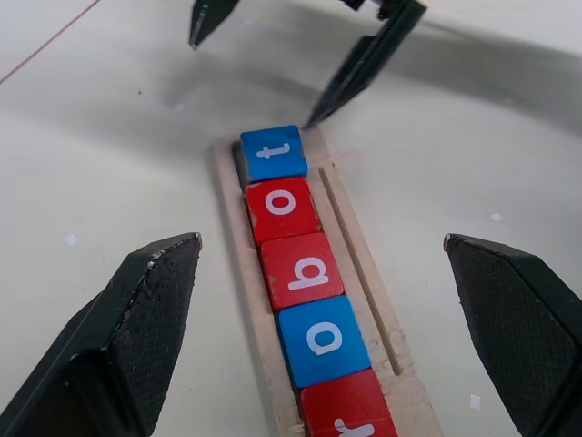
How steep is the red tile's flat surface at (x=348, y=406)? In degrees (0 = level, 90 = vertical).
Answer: 6 deg
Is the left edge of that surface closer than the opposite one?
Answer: yes
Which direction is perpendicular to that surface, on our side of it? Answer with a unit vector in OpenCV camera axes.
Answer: x=0.11, y=-0.55, z=-0.83
